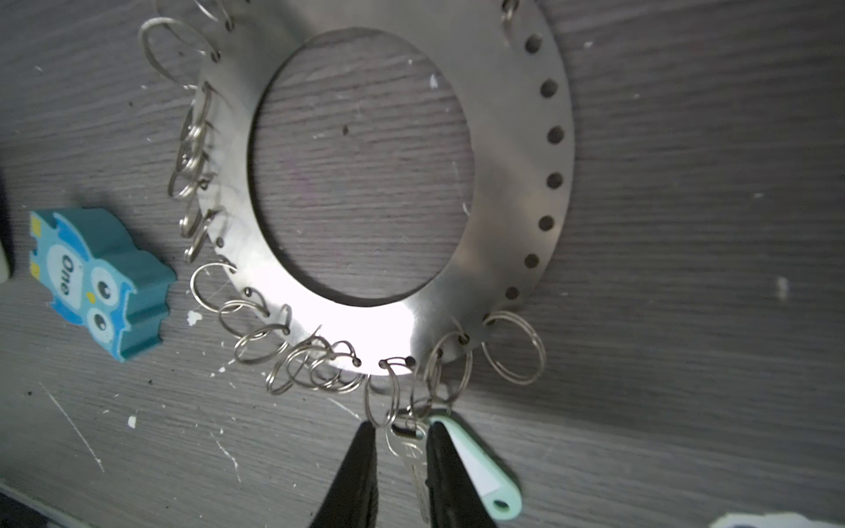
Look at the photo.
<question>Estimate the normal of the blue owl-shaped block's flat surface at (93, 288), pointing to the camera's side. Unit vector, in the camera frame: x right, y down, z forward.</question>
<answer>(-0.24, 0.23, -0.94)</answer>
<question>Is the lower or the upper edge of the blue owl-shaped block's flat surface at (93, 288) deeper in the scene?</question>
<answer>The lower edge</answer>
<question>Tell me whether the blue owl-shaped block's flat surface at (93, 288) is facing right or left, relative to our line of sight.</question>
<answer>Left</answer>
